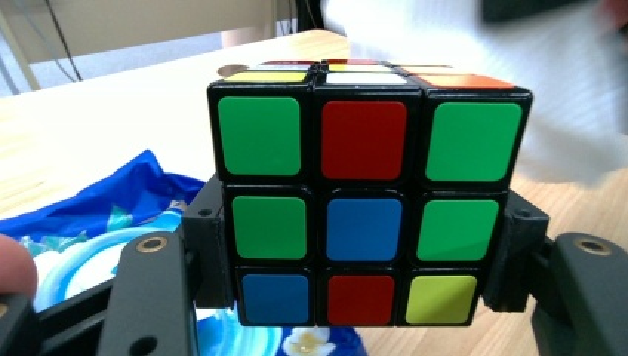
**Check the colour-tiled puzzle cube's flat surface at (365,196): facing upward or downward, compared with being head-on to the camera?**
Down

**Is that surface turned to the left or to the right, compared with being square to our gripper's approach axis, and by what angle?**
4 degrees left

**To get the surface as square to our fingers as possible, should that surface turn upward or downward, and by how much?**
Turn it 4 degrees up

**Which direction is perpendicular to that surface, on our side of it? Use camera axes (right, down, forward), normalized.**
(-0.06, 0.36, -0.93)

